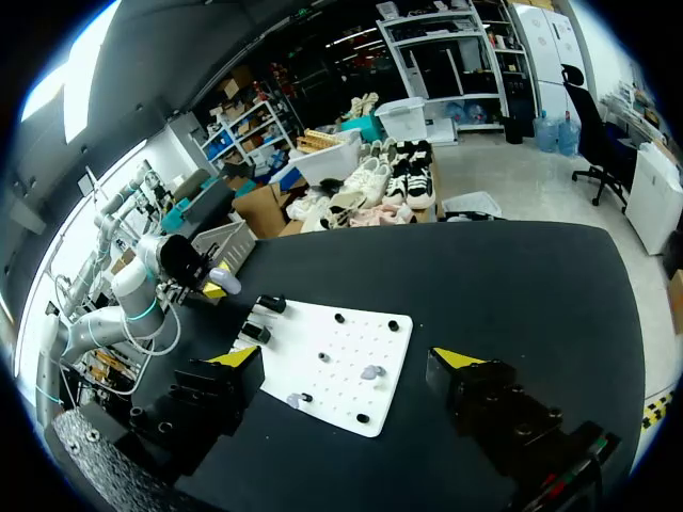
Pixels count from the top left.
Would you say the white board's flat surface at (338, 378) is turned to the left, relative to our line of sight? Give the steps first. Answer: Normal (right, down, forward): (-0.40, -0.67, -0.63)
Result: Yes.
